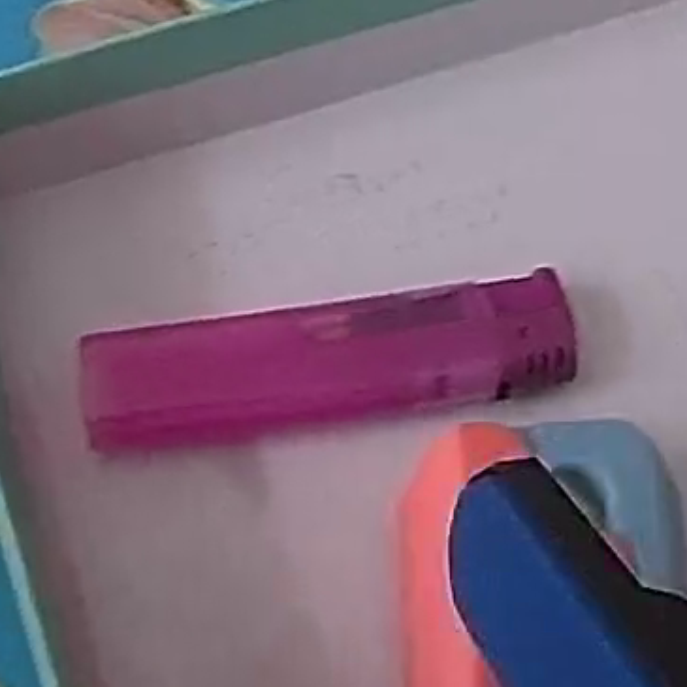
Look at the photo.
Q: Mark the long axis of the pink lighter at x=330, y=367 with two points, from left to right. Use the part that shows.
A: x=79, y=402 and x=577, y=323
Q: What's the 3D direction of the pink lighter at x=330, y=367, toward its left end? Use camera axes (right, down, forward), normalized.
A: (-0.97, 0.14, -0.18)
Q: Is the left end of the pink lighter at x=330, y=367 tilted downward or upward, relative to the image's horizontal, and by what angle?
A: Down by 9 degrees.
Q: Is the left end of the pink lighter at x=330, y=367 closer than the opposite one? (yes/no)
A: Yes.
